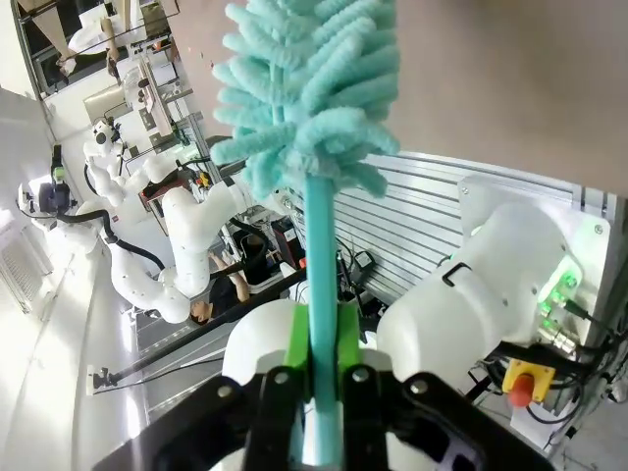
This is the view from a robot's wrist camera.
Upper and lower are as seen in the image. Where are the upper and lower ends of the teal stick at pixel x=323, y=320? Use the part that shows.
x=319, y=175 and x=326, y=464

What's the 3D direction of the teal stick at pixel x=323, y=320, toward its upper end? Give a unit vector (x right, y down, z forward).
[-0.03, -1.00, -0.09]

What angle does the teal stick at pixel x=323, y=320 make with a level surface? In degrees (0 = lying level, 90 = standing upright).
26 deg

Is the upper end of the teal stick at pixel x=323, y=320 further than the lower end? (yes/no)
no

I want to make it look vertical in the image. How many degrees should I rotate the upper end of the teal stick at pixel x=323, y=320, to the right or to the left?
turn it right by 1 deg

